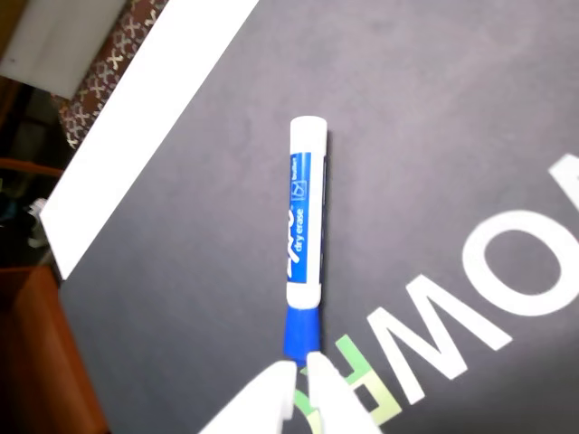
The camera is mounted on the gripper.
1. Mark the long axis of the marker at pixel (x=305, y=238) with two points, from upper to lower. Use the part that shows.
(x=309, y=116) and (x=301, y=365)
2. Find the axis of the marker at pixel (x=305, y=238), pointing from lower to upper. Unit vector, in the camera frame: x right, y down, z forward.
x=0.03, y=-1.00, z=0.03
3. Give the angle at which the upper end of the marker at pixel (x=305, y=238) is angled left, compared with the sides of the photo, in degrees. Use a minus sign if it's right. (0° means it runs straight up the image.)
-2
